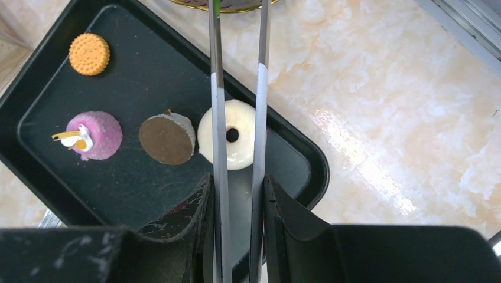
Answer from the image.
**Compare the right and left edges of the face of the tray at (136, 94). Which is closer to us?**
right

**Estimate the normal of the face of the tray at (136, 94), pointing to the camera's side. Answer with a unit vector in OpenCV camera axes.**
[-0.13, -0.01, -0.99]

